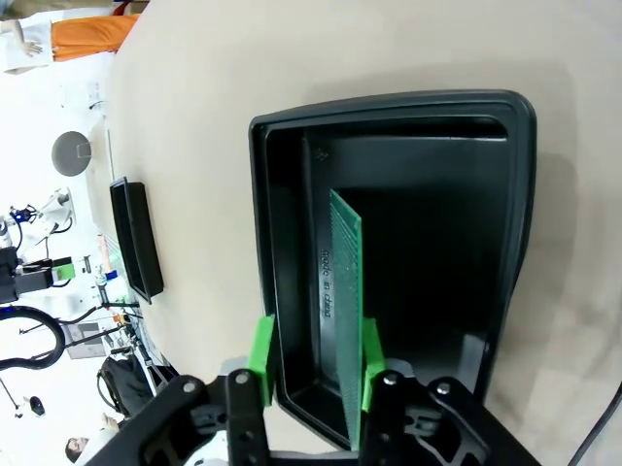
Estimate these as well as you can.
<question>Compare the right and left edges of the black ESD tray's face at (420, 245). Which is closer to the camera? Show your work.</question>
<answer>Normal (right, down, forward): [-0.72, 0.21, -0.66]
Result: the right edge</answer>
